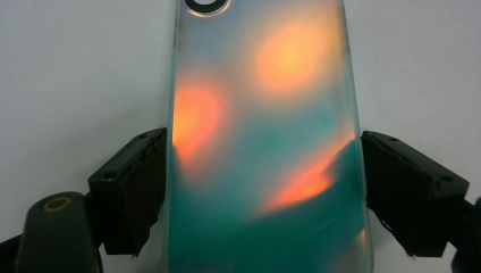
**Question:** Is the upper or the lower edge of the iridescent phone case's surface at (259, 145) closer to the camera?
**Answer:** lower

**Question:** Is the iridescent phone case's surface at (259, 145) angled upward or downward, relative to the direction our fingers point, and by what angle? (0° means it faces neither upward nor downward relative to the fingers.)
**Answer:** up by 30 degrees

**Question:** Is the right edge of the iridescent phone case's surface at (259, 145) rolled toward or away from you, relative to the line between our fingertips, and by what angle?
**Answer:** toward by 1 degree

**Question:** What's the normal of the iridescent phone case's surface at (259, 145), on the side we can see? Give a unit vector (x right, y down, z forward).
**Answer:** x=-0.02, y=-0.22, z=-0.98

